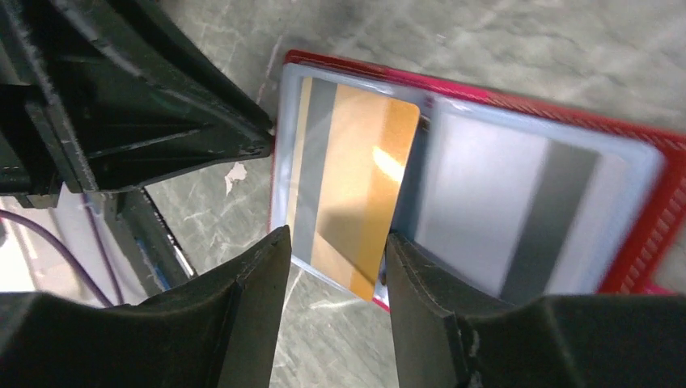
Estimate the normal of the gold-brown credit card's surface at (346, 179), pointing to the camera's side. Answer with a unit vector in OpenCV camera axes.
(-0.63, 0.21, -0.75)
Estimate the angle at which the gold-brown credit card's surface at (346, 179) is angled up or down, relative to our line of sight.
Down by 13 degrees
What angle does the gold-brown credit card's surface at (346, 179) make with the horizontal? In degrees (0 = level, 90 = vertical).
2 degrees
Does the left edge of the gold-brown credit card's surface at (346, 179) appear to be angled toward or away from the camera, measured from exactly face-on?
Away
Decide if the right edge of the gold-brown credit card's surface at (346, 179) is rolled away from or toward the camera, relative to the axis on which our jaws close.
Toward
